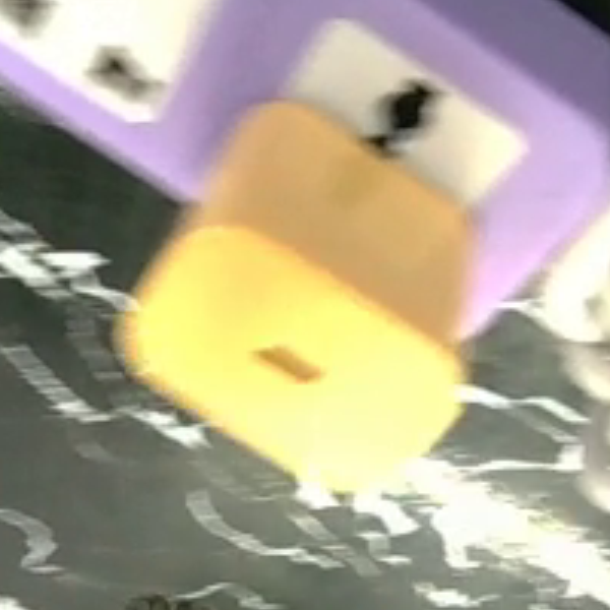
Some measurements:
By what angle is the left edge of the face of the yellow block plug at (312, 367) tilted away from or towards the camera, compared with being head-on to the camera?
away by 13°
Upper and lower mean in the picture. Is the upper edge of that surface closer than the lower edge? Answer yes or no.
yes
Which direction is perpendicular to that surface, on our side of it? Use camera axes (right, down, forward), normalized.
[-0.19, 0.55, -0.81]
